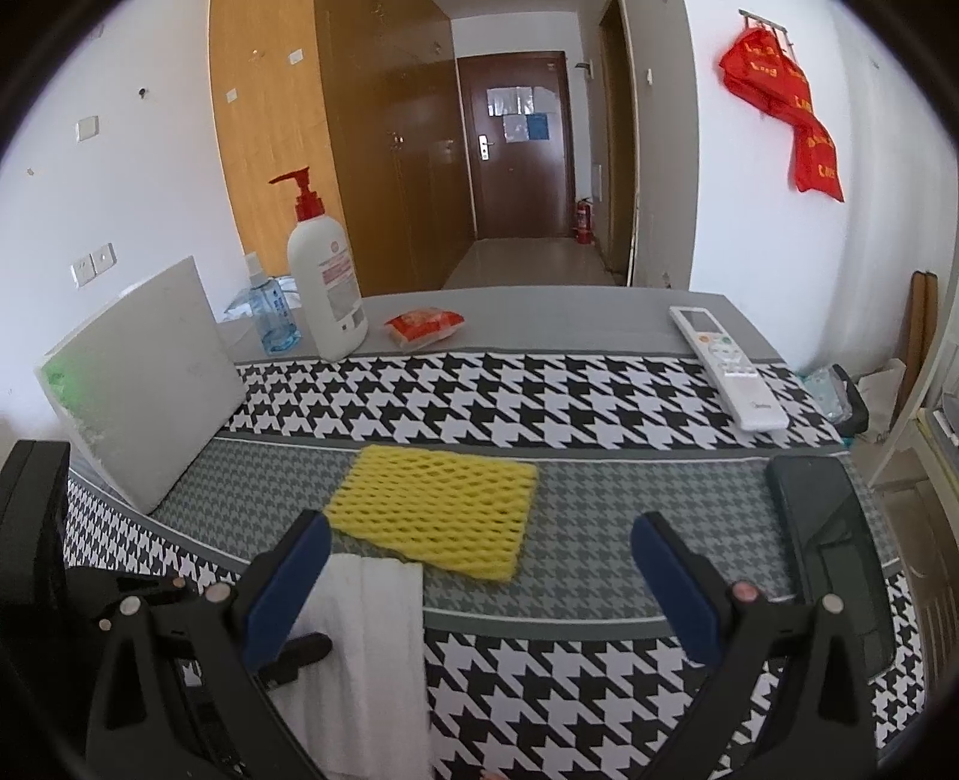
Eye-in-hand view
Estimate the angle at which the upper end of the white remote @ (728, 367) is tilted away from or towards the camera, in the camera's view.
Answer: Away from the camera by 49°.
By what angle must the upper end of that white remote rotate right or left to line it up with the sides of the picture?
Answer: Turn it right by 34°.
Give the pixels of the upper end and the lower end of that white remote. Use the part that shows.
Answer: (678, 299) and (772, 439)
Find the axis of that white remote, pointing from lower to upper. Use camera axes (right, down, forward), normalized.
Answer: [0.12, -0.60, 0.79]
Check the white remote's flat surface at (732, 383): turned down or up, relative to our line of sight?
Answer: Up.
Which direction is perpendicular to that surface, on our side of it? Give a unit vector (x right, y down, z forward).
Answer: [-0.12, -0.80, -0.59]
